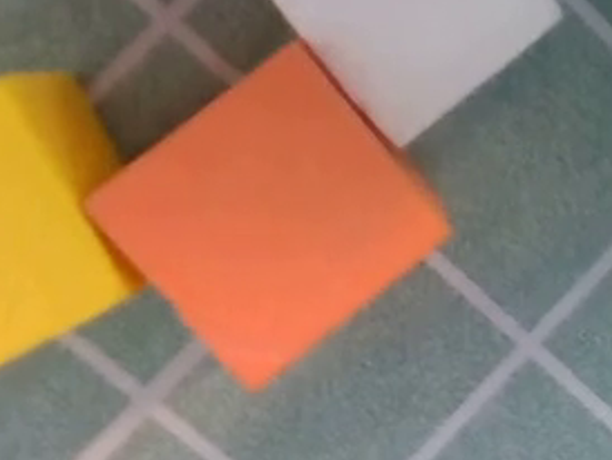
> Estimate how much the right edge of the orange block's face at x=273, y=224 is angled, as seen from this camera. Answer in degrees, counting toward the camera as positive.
5
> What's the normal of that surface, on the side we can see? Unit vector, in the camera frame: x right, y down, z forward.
[-0.06, 0.11, -0.99]
